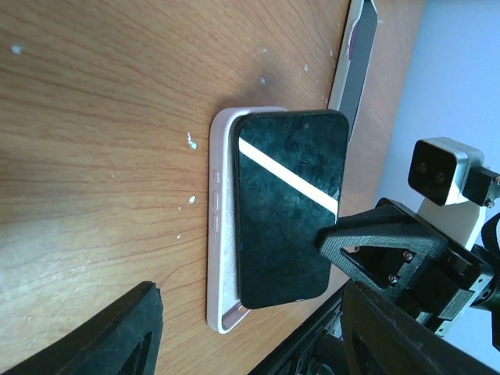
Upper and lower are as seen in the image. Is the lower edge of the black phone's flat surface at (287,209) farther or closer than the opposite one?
Farther
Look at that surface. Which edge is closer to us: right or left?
The left edge
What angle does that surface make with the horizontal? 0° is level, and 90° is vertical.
37 degrees
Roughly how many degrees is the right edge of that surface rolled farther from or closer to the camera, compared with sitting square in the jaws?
Farther from the camera by 20 degrees
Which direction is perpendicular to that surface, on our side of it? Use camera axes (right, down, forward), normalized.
x=0.34, y=0.37, z=-0.86
